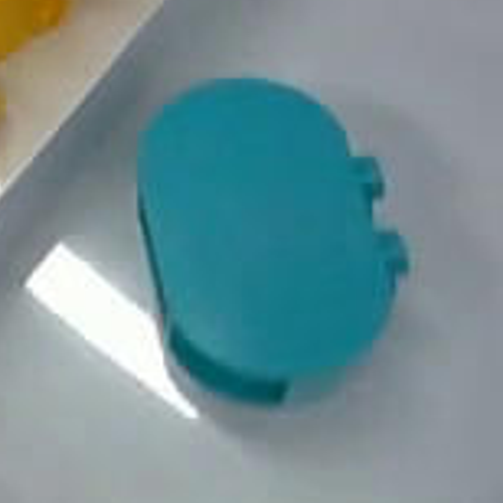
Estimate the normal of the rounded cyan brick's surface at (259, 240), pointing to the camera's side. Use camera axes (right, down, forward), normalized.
x=0.06, y=-0.27, z=-0.96
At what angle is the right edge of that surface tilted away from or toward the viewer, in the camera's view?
4° away from the viewer
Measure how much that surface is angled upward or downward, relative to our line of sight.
16° upward
